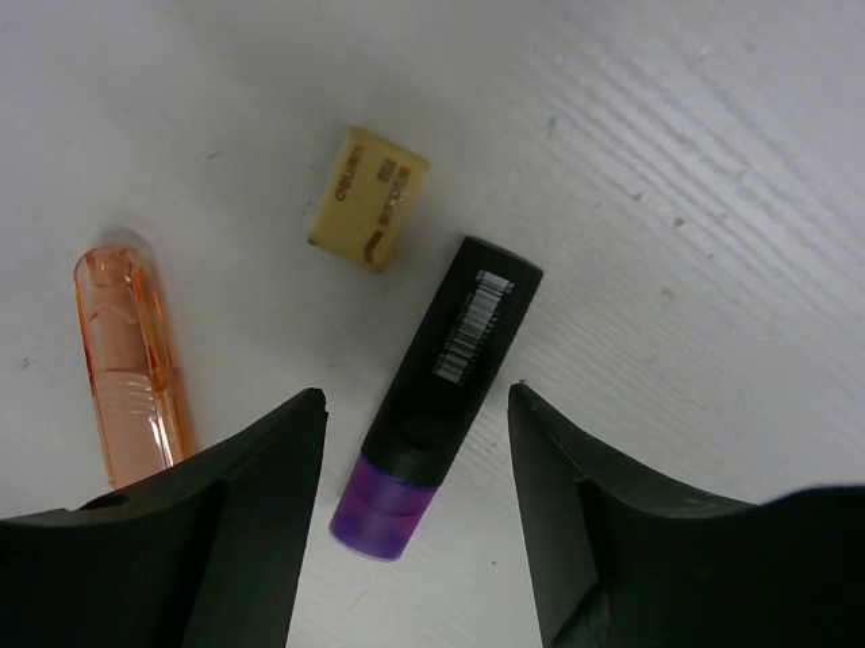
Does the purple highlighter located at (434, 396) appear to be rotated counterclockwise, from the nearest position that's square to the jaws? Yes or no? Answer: no
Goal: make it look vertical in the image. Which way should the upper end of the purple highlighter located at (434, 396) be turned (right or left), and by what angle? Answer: turn it 27° left
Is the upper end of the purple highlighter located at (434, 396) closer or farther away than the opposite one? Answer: closer
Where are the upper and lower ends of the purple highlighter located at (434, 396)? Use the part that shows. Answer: (507, 251) and (357, 550)
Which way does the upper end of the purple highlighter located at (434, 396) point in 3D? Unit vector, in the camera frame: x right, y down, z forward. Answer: [0.42, -0.88, -0.22]
